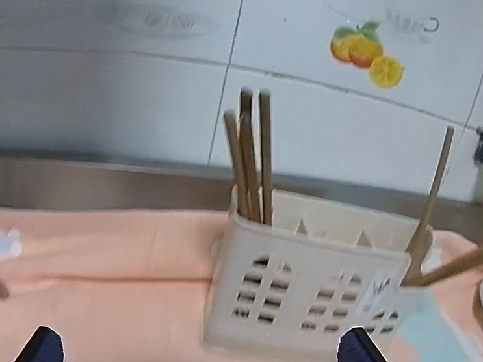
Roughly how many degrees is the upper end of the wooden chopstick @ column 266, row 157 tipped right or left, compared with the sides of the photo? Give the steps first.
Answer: Ends: upper column 263, row 90; lower column 267, row 225
Result: 1 degree left
